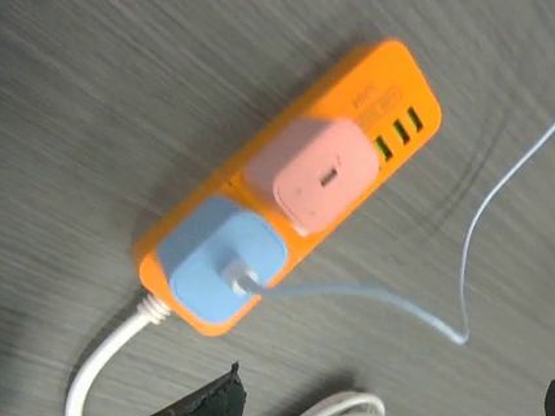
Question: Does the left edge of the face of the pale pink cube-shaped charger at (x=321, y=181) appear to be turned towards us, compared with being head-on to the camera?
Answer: yes

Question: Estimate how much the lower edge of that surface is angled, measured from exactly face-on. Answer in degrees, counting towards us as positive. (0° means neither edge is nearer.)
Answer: -6

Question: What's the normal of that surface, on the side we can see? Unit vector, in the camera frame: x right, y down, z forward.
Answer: [0.30, 0.15, -0.94]

